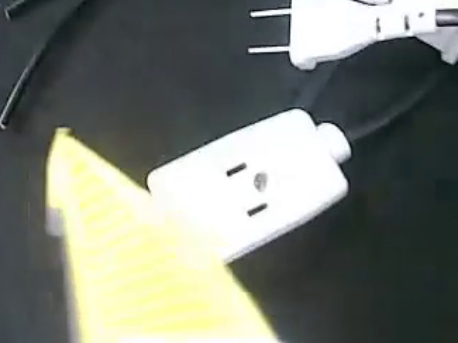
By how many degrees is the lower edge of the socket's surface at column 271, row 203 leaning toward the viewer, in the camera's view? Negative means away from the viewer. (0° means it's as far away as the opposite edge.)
6
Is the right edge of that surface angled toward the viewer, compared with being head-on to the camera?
No
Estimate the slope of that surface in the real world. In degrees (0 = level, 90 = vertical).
6°
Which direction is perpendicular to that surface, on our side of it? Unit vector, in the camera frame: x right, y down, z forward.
x=0.17, y=-0.15, z=-0.97
